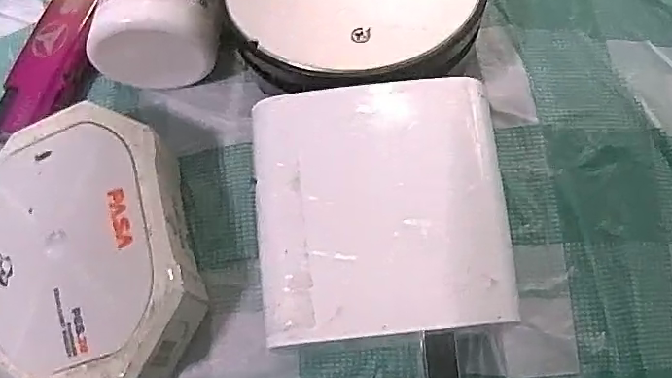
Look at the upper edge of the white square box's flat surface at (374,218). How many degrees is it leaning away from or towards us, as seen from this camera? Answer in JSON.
{"direction": "away", "degrees": 15}

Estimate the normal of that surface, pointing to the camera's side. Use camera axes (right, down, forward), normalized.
[-0.09, -0.31, -0.95]

